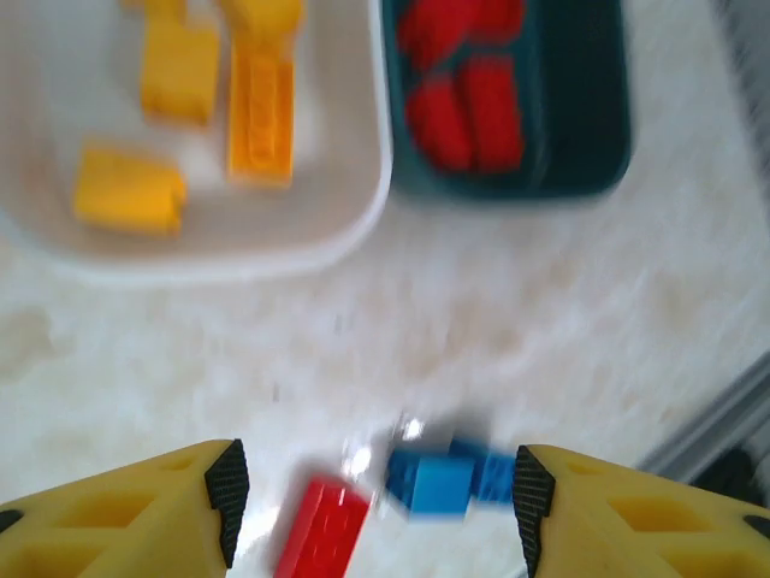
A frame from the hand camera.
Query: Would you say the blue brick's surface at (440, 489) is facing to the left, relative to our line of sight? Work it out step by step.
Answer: Normal (right, down, forward): x=0.40, y=0.01, z=-0.92
Result: No.
